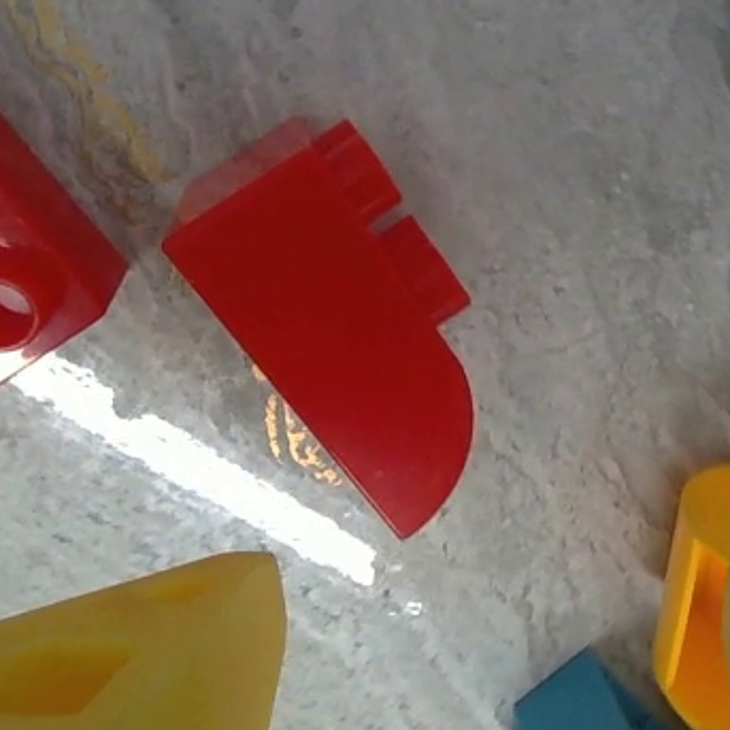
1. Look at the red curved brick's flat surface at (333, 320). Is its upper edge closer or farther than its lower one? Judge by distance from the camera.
Closer
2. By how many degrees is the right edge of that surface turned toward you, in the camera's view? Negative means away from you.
-6
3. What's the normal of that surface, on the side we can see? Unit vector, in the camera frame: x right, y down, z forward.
(0.14, 0.33, -0.93)
